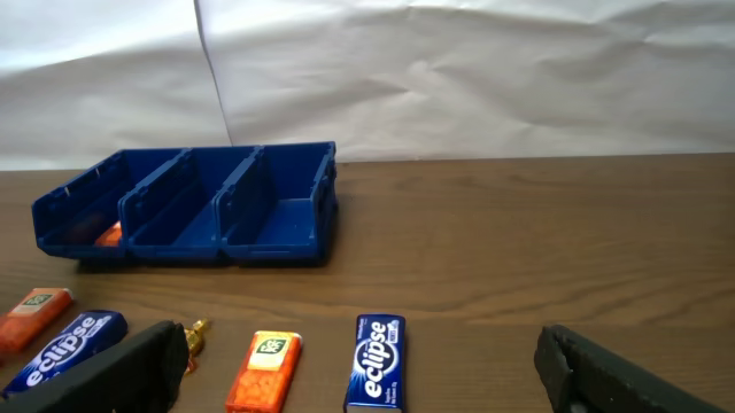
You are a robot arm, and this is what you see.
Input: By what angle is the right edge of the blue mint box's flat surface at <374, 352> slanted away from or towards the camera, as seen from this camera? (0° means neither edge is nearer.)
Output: towards by 3°
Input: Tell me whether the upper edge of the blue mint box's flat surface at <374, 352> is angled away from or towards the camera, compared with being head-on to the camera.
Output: away
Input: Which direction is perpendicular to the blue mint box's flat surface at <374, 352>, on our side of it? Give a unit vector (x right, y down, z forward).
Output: [-0.05, -0.86, -0.50]
